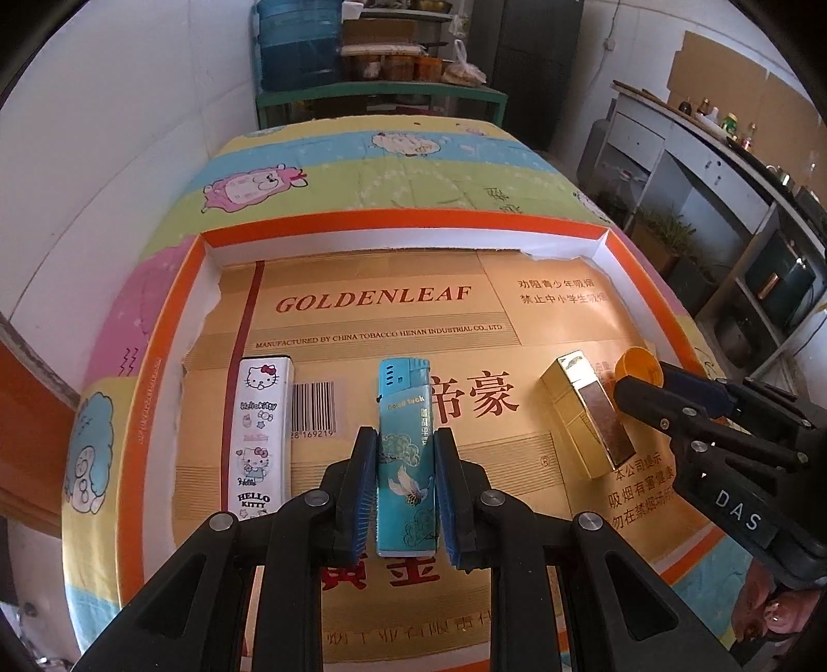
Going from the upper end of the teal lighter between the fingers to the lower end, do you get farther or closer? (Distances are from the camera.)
closer
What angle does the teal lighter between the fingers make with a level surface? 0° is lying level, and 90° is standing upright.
2 deg
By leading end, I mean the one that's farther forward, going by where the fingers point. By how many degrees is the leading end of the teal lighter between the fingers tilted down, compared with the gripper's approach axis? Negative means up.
-42
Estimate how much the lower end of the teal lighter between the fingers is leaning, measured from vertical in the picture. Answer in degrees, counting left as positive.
-1
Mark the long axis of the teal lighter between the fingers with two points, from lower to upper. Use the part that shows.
(407,556) and (403,358)
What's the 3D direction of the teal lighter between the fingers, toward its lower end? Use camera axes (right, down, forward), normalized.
[0.03, 0.81, -0.59]
